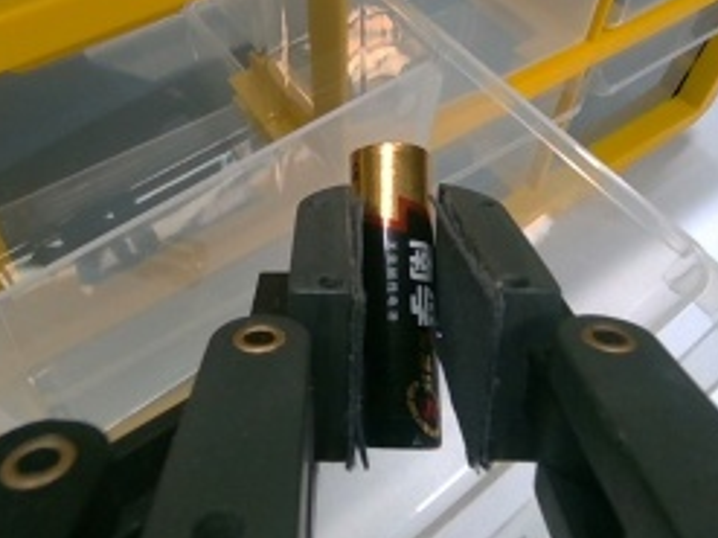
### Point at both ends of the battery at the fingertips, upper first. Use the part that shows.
(x=395, y=143) and (x=404, y=446)

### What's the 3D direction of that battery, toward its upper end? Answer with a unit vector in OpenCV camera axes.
[0.00, -0.96, 0.27]

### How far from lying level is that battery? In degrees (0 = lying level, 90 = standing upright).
15 degrees.

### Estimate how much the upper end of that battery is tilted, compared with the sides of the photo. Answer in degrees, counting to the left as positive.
2

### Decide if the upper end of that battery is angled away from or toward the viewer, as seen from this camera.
Away.

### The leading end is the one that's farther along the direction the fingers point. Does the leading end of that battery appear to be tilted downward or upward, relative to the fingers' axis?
Up.

